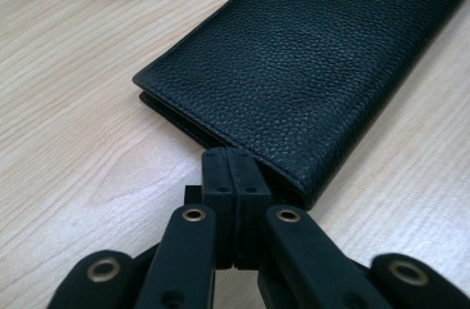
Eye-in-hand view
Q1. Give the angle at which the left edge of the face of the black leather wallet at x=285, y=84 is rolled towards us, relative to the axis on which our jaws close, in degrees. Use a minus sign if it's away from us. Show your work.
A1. Normal (right, down, forward): x=0.01, y=-0.47, z=-0.88
Line between the fingertips: x=0.99, y=0.00, z=0.13
Result: -6

